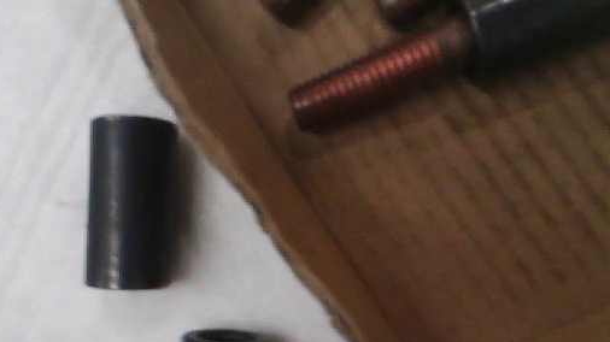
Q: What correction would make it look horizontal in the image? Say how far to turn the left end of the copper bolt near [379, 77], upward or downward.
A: Turn it 25° up
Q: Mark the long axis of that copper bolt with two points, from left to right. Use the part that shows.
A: [295, 116] and [472, 33]
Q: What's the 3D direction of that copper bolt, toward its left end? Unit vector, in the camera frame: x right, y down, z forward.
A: x=-0.91, y=0.38, z=0.16
